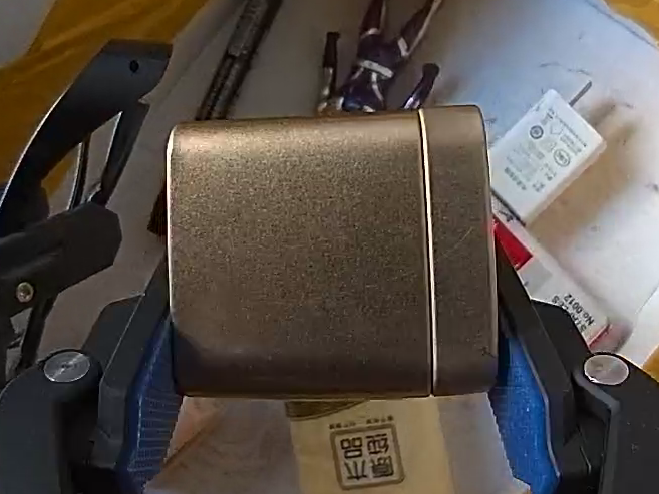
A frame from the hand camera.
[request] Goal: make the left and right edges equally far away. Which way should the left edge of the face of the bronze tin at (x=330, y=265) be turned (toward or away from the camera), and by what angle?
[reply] turn it toward the camera by 7 degrees
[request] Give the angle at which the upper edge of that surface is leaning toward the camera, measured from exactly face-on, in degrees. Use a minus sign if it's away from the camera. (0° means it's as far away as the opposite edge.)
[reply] 3
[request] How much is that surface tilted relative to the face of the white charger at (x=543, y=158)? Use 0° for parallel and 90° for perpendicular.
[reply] 9 degrees
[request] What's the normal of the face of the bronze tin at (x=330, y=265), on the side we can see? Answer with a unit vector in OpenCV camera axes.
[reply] x=-0.12, y=0.02, z=-0.99
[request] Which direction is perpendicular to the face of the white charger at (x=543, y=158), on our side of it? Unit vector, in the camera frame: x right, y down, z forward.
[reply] x=-0.26, y=-0.03, z=-0.96
